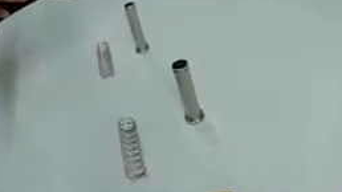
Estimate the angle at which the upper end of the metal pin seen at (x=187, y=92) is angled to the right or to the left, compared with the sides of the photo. 15 degrees to the left.
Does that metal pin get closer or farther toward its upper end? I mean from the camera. Closer.
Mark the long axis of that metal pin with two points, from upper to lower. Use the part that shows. (x=178, y=60) and (x=196, y=123)
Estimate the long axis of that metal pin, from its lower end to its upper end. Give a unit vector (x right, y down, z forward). [-0.23, -0.67, -0.71]
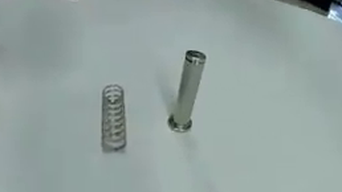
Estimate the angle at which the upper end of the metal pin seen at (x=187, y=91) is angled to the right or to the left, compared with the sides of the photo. 14 degrees to the right.
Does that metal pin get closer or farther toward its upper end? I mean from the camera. Closer.
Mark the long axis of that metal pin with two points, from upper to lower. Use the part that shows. (x=197, y=51) and (x=177, y=131)
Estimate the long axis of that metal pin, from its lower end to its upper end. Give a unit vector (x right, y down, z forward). [0.15, -0.75, -0.65]
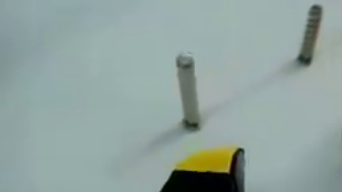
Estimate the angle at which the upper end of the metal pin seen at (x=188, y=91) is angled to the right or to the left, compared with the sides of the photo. 7 degrees to the left.
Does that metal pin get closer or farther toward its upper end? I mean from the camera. Closer.
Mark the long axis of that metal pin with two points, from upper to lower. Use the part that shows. (x=184, y=53) and (x=194, y=129)
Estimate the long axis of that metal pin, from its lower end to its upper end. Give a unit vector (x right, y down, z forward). [-0.11, -0.72, -0.69]
